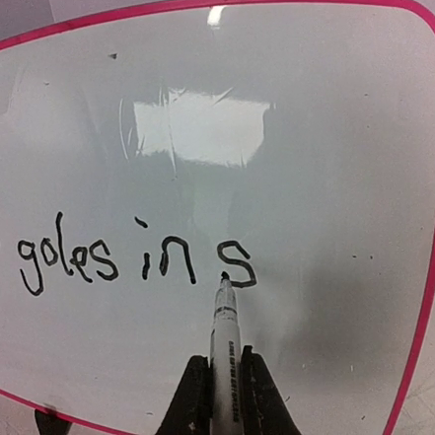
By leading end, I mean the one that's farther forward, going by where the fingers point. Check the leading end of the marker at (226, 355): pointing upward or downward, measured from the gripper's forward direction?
Downward

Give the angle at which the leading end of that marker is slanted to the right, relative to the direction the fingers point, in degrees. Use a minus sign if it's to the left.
1

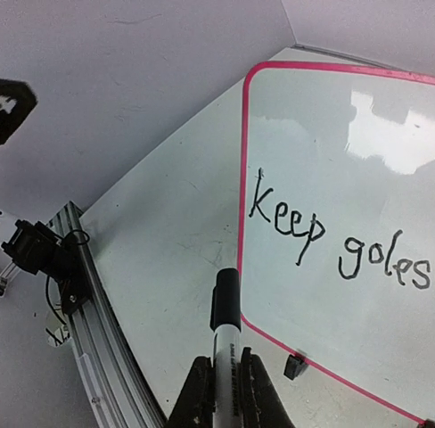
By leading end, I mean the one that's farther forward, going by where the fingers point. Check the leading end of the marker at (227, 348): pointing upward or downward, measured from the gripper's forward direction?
Downward

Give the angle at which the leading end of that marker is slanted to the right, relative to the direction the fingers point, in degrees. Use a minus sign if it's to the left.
1

